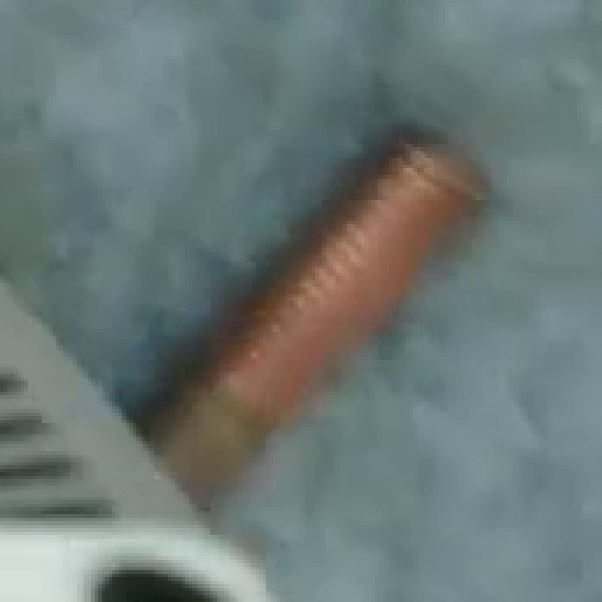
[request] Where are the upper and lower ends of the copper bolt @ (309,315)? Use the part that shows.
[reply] (451,148) and (170,478)
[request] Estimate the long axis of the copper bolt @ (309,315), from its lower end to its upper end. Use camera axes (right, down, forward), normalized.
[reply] (0.61, -0.76, -0.21)
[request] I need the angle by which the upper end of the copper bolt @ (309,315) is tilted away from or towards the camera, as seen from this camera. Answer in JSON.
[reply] {"direction": "towards", "degrees": 12}
